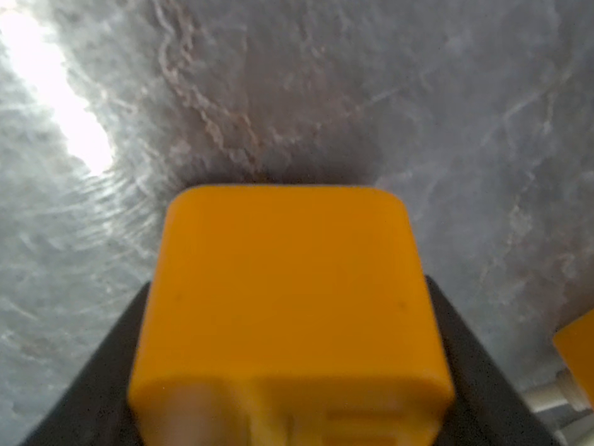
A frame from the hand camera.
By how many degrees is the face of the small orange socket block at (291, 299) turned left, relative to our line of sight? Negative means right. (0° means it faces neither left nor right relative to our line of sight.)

-5

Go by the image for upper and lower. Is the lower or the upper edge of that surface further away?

The upper edge.

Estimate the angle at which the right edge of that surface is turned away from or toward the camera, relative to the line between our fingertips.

3 deg away from the camera.

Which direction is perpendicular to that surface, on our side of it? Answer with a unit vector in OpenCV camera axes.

[0.08, -0.50, -0.86]

